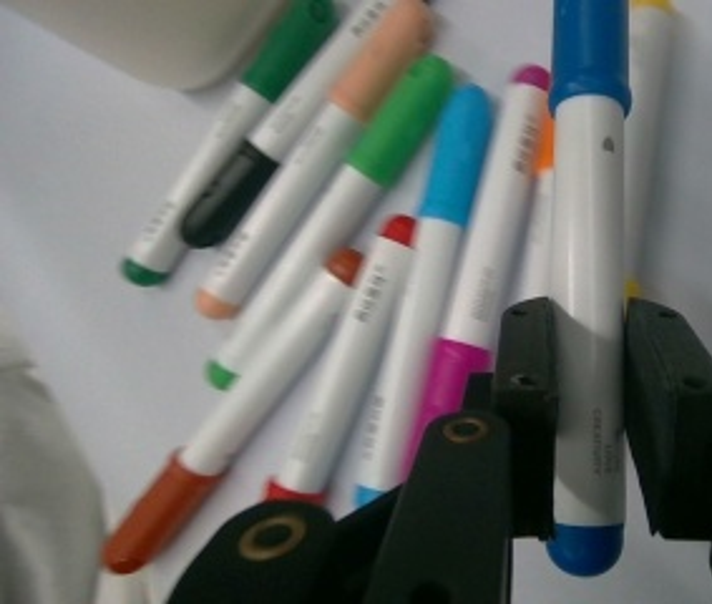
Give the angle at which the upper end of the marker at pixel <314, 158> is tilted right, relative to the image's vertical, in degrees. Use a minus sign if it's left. 34
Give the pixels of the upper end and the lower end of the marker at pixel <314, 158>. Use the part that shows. <422, 2> and <206, 316>
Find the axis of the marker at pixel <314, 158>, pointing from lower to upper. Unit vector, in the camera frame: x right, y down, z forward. [0.54, -0.81, -0.22]
